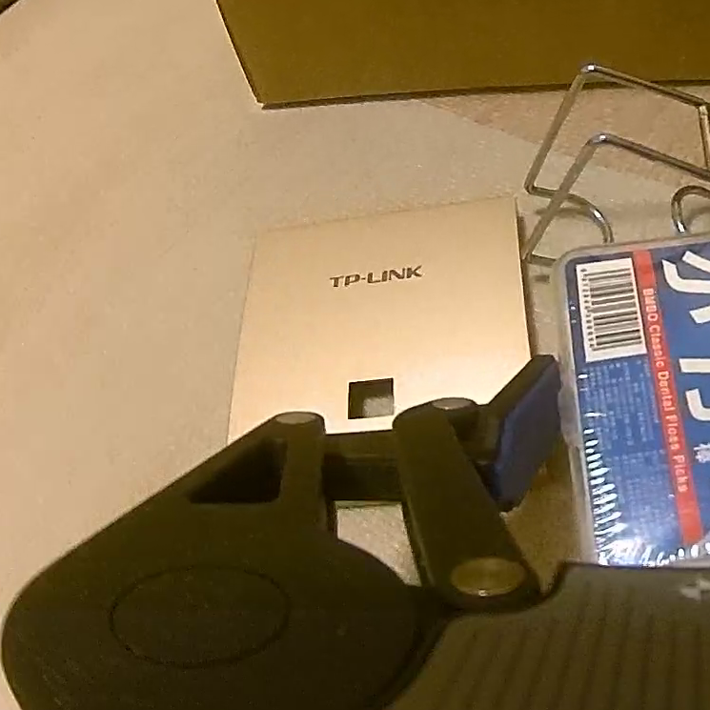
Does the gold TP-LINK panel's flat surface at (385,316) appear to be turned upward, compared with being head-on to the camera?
Yes
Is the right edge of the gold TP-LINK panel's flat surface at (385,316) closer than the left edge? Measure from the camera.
Yes
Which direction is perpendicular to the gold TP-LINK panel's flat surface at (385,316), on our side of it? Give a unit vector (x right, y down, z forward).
[-0.34, -0.48, -0.81]
